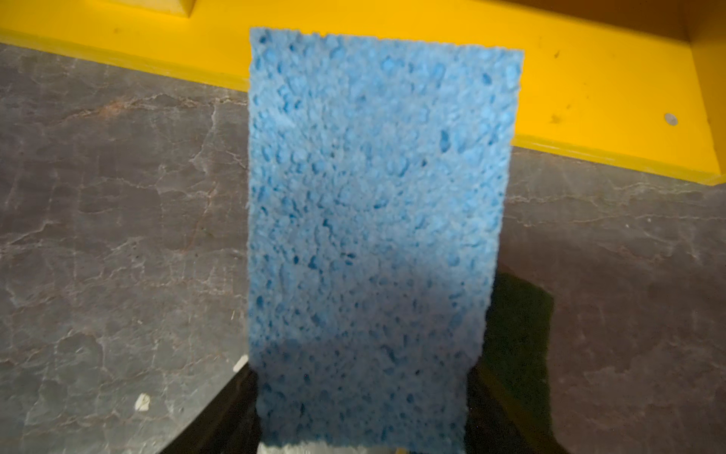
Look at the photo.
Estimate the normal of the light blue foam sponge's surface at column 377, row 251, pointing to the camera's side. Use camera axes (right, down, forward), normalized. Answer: [0.02, 0.11, -0.99]
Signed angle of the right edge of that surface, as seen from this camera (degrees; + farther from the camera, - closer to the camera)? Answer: 5
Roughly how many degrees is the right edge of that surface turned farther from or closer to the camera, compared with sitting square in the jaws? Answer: 1 deg closer to the camera.
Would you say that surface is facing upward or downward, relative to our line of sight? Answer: Downward.
